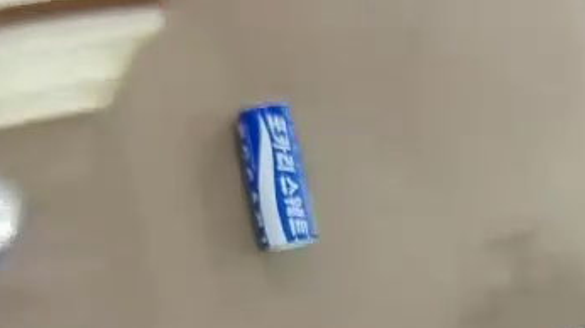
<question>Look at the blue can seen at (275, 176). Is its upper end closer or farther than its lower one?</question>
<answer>farther</answer>
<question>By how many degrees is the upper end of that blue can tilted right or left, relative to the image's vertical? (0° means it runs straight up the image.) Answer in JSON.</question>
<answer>{"direction": "left", "degrees": 13}</answer>
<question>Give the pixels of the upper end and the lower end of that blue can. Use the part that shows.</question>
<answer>(259, 105) and (292, 247)</answer>
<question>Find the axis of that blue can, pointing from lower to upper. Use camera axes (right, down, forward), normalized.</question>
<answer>x=-0.23, y=-0.95, z=0.19</answer>
